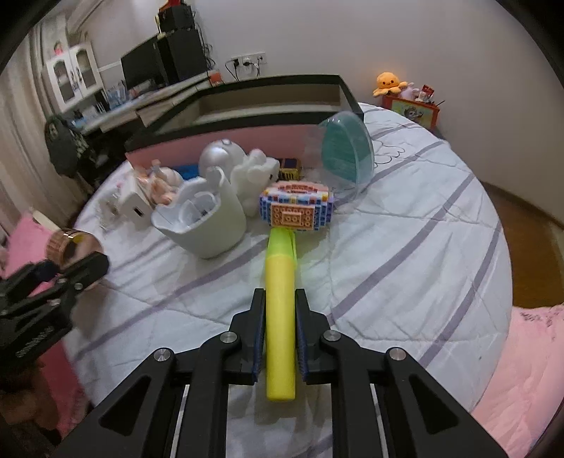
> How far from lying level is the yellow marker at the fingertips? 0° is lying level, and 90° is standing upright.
0°.
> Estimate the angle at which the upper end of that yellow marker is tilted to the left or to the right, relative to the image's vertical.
0°.
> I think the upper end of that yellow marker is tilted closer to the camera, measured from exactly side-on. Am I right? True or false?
False.
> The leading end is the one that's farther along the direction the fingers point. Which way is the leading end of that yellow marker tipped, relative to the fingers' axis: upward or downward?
Up.
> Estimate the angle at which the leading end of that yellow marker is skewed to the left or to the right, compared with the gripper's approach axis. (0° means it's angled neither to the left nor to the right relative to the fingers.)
1° right.
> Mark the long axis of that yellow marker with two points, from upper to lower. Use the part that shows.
(280, 228) and (279, 401)
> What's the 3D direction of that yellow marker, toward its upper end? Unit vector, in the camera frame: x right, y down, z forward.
(0.00, -0.75, 0.67)
